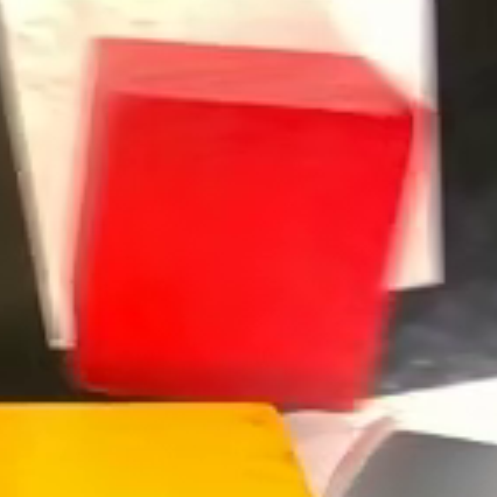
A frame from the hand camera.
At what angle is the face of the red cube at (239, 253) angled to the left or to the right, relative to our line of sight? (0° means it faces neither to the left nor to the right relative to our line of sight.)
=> 7° right
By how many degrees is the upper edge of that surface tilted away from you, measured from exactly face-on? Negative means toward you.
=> -17
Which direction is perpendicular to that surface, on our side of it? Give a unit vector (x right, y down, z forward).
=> x=0.13, y=0.28, z=-0.95
